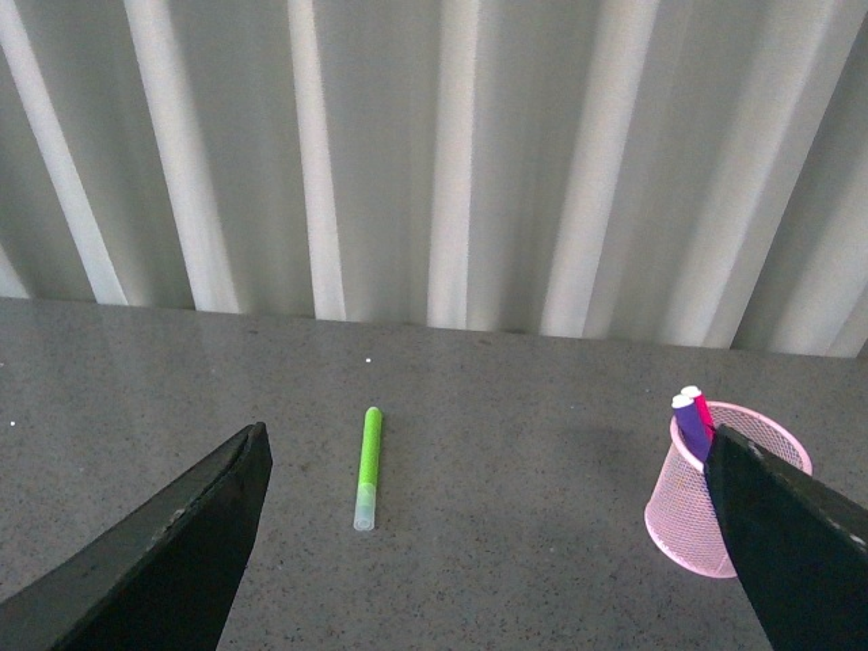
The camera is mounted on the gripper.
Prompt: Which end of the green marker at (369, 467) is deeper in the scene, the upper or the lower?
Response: Upper.

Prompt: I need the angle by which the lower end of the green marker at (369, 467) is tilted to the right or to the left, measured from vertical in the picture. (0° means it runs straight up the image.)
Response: Left by 6°.

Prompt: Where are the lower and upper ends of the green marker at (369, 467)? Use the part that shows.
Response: (362, 531) and (375, 407)

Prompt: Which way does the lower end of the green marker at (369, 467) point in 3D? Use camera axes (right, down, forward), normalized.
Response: (0.02, 0.52, -0.86)

